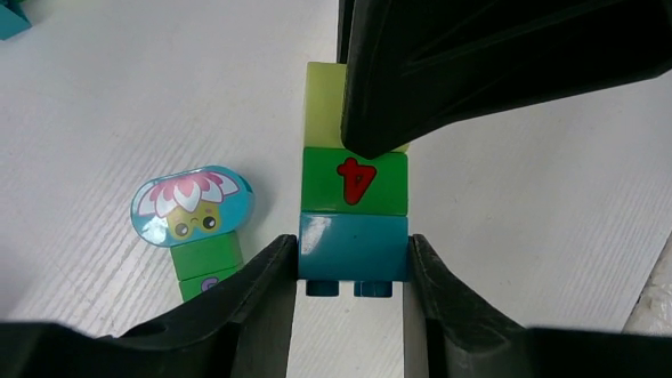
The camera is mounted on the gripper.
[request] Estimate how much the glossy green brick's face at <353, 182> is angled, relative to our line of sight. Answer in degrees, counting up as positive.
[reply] 11
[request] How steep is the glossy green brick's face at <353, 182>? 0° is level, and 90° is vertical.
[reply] 6°
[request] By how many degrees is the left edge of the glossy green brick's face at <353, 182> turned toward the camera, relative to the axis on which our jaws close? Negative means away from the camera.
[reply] 6
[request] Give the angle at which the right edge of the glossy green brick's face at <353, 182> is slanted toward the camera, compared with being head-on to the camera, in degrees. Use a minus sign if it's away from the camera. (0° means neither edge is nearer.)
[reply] -5
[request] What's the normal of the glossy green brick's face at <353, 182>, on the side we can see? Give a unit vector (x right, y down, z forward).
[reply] (0.05, -0.17, -0.98)
